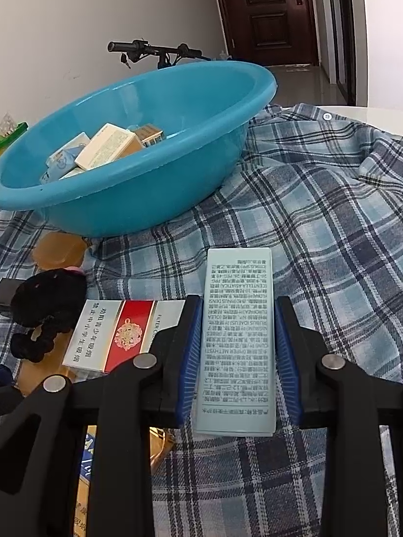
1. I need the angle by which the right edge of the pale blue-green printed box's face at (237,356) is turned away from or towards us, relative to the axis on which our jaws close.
8 degrees towards
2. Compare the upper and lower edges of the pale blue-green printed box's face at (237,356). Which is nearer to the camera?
lower
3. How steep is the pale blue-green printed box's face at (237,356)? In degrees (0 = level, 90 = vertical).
9 degrees
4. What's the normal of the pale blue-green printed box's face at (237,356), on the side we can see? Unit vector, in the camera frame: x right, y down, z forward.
(-0.22, -0.52, -0.83)
